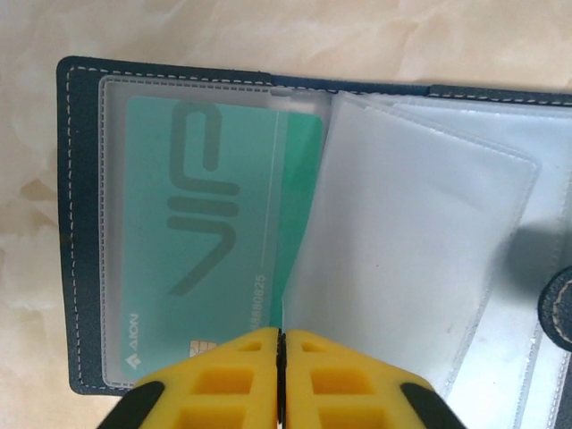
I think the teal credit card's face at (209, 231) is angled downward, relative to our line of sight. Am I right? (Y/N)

Y

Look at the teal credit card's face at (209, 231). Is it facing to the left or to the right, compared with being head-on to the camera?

left

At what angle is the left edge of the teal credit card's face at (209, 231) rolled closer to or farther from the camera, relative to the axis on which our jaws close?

farther by 7°

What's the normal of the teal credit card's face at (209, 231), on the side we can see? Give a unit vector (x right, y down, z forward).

(-0.11, 0.15, -0.98)

